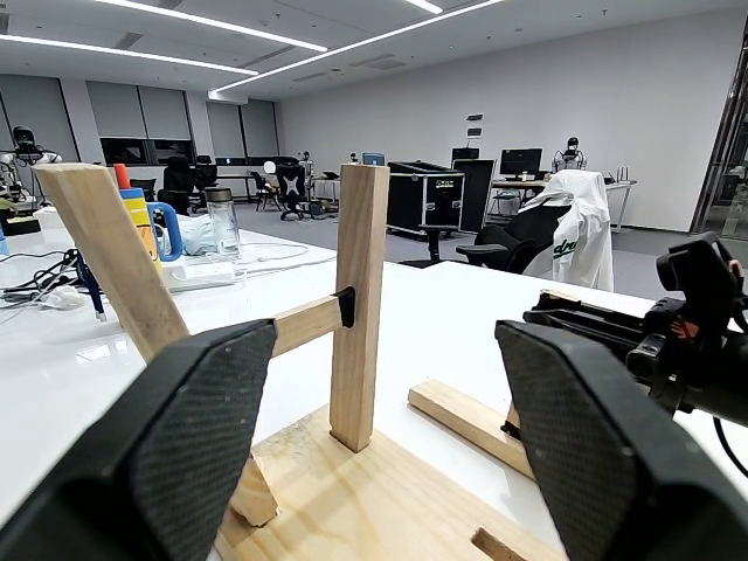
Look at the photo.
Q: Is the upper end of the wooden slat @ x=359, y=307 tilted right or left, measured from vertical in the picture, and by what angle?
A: 3° right
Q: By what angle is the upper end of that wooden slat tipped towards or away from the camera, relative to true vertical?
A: 12° away
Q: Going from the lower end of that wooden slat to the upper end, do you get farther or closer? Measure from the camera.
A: closer
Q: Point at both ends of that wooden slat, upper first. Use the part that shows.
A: x=368, y=165 and x=351, y=451
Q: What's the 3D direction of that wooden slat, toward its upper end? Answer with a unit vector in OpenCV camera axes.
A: [0.07, -0.99, -0.10]
